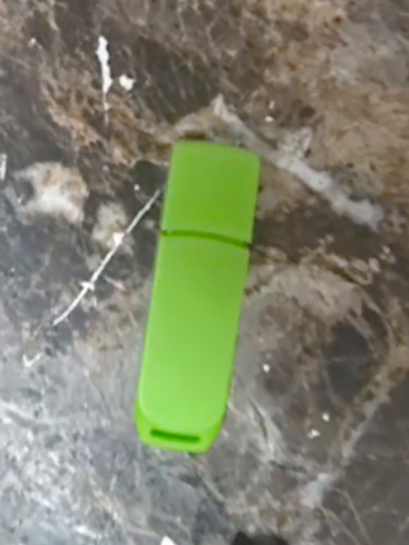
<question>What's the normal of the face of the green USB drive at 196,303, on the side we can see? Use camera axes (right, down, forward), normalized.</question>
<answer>[0.10, 0.24, -0.97]</answer>
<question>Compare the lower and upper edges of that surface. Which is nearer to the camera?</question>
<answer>upper</answer>
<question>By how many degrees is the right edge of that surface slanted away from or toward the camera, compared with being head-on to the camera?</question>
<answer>5° away</answer>
